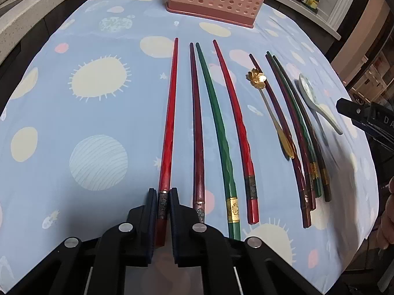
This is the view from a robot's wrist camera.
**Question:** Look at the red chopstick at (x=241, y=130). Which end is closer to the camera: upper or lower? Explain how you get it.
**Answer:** Ends: lower (x=253, y=224); upper (x=213, y=39)
Axis, upper to lower (right, down, forward): x=0.07, y=0.91, z=-0.42
Result: Lower

